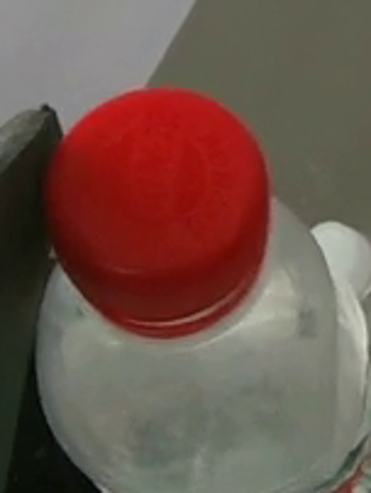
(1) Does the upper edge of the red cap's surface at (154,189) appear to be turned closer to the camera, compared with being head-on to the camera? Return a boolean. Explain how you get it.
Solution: Normal (right, down, forward): x=-0.03, y=-0.26, z=-0.96
Result: False
